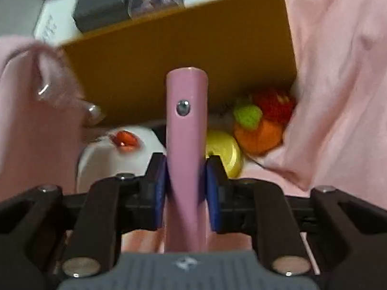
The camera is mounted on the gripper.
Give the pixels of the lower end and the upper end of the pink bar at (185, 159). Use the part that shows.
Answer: (185, 251) and (185, 67)
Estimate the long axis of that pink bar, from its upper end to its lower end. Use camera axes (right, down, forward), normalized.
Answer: [0.00, 0.98, -0.21]
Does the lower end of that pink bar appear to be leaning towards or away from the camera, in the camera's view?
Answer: Towards
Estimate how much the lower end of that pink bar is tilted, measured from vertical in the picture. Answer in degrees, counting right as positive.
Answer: 0
